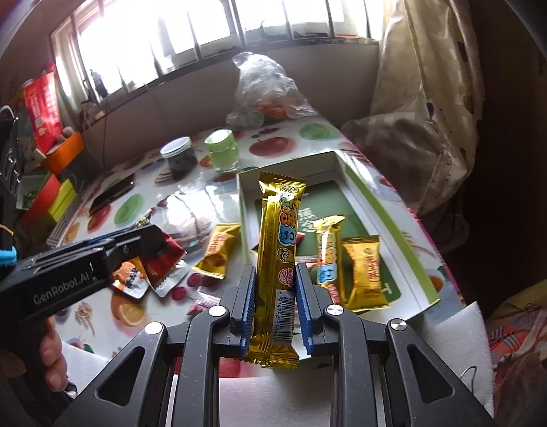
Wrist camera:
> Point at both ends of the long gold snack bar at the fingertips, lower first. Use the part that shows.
<268, 368> and <284, 172>
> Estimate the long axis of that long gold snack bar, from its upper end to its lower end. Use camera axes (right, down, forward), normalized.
[-0.08, 0.87, -0.48]
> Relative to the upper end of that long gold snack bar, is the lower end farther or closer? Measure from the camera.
Closer
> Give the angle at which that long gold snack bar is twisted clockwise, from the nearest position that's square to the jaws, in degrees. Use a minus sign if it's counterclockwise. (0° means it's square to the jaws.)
6
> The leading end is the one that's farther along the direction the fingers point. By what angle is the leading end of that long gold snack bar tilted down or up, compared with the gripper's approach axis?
Up by 47 degrees
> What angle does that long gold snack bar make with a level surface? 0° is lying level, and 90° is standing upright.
15 degrees
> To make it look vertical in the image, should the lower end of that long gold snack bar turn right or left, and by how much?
Turn it right by 4 degrees
